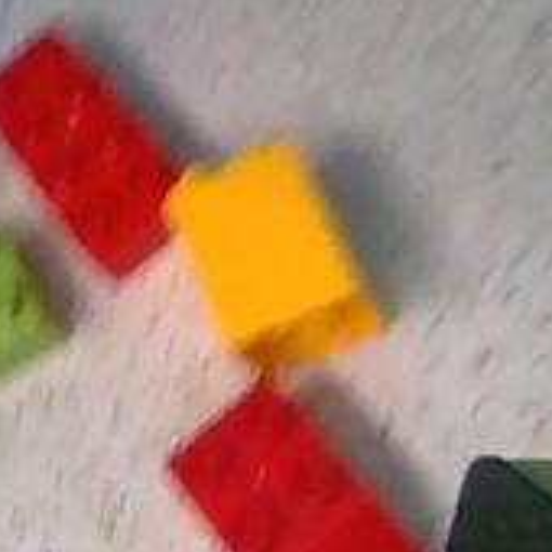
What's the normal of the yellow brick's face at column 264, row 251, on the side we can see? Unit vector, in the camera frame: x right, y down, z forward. [-0.25, -0.28, -0.93]
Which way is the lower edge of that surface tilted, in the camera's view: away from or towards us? towards us
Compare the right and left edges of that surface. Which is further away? the left edge
